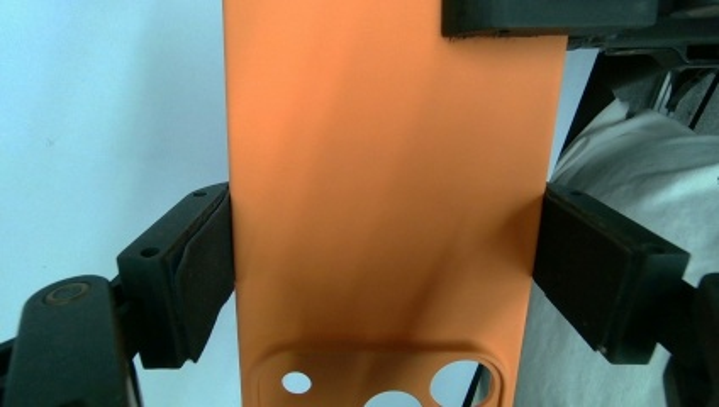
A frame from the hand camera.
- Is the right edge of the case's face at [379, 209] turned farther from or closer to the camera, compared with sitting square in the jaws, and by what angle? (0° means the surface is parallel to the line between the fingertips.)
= 1 degree farther
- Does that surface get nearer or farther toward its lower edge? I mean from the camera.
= farther
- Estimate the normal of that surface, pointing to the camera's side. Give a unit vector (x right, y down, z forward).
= [0.01, 0.24, -0.97]
